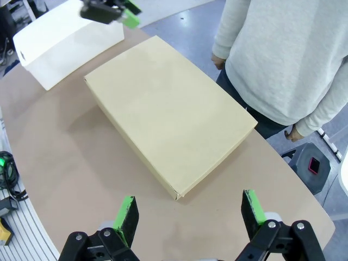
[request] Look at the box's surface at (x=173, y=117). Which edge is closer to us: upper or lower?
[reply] Lower.
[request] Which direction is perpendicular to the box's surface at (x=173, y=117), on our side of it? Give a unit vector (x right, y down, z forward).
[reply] (0.01, -0.40, -0.91)
